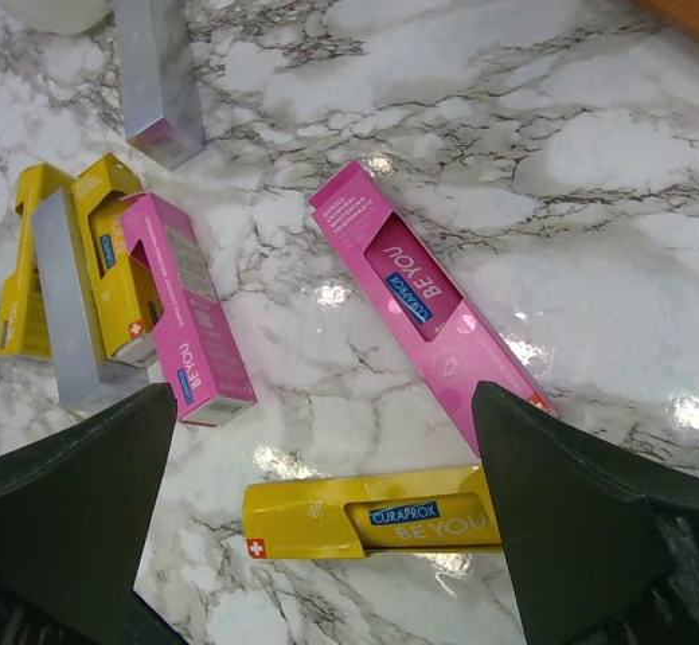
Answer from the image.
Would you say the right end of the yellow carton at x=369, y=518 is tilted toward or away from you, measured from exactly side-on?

toward me

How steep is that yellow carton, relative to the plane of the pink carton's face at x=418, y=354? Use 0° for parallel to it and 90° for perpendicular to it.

9 deg

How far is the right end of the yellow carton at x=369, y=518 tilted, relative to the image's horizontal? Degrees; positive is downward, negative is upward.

-5

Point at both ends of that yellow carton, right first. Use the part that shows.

x=495, y=507 and x=243, y=528

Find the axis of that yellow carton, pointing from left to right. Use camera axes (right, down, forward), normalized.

[0.94, -0.19, -0.27]

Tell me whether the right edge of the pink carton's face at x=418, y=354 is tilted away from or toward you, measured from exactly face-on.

toward me

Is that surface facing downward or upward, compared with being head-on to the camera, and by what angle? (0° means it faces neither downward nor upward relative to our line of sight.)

upward by 11 deg

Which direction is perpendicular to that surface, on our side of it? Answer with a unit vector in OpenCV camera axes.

[-0.46, -0.22, -0.86]

